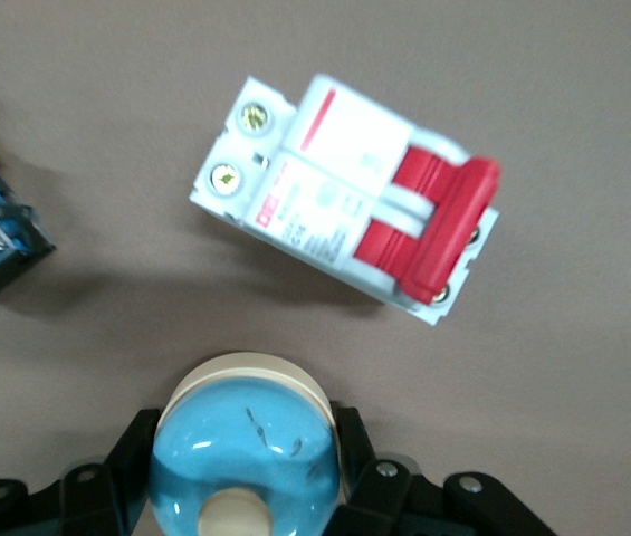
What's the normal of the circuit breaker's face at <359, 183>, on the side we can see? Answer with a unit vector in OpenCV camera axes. [0.00, -0.03, -1.00]
